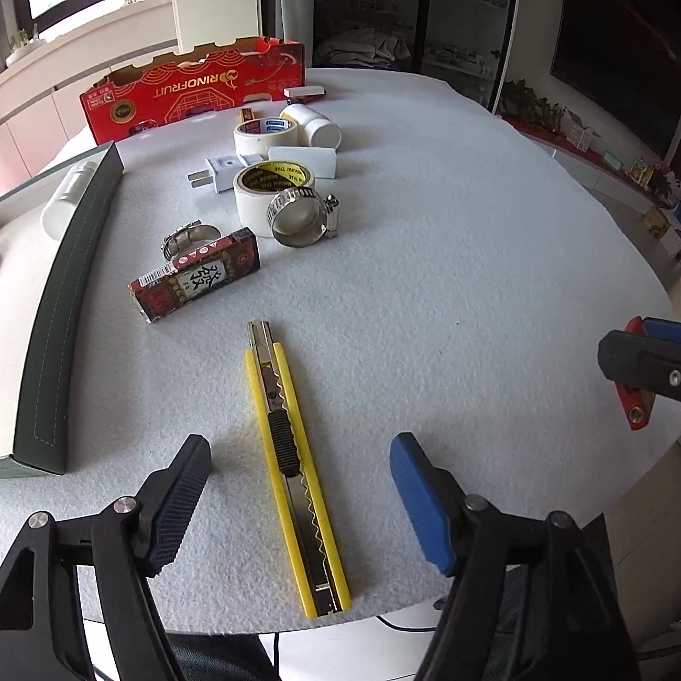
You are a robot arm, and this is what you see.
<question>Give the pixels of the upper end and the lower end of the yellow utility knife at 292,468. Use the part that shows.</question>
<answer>260,319 and 328,614</answer>
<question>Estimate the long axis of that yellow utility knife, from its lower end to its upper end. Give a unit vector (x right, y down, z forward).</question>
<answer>x=-0.28, y=-0.83, z=0.48</answer>
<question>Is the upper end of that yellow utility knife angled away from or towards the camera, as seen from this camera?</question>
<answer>away</answer>
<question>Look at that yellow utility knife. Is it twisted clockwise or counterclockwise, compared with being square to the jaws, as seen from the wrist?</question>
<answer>counterclockwise</answer>
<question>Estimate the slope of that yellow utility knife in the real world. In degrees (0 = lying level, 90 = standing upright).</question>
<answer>1 degree</answer>
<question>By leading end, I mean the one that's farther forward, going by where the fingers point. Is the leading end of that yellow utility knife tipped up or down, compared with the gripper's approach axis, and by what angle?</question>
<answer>46 degrees up</answer>
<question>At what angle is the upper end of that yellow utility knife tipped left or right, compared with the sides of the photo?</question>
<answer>13 degrees left</answer>
